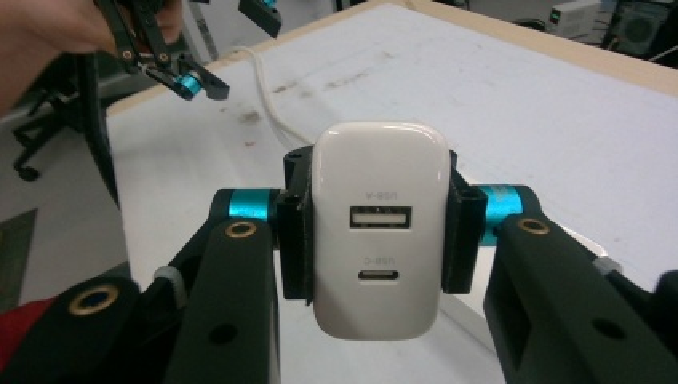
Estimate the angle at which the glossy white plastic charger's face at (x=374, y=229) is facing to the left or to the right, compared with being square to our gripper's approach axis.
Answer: 2° left
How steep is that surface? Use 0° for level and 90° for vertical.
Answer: 54°
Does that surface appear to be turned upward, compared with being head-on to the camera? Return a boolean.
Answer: false
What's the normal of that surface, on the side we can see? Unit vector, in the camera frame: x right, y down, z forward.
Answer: (-0.03, 0.17, -0.99)
